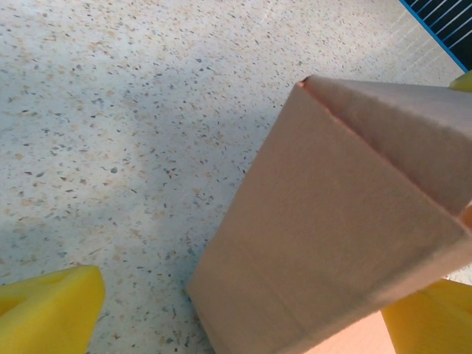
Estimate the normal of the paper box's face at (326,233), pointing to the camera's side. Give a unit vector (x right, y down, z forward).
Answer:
[-0.78, 0.17, -0.61]
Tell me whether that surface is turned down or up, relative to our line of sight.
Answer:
Down.
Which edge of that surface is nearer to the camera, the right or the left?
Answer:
Right.
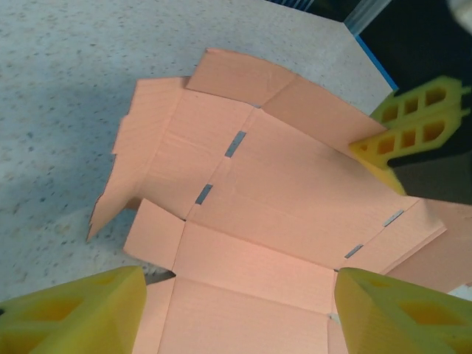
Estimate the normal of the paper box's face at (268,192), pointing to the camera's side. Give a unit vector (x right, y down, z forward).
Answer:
[0.07, 0.59, -0.80]
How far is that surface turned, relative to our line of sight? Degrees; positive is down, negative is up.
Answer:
40
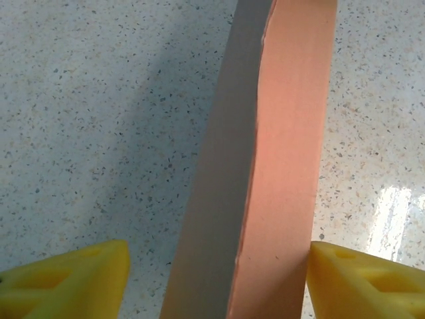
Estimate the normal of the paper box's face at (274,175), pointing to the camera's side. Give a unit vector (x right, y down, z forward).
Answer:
[0.28, -0.17, -0.95]
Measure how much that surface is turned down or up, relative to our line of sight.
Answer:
Up by 7 deg.
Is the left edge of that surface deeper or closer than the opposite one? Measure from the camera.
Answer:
Closer.
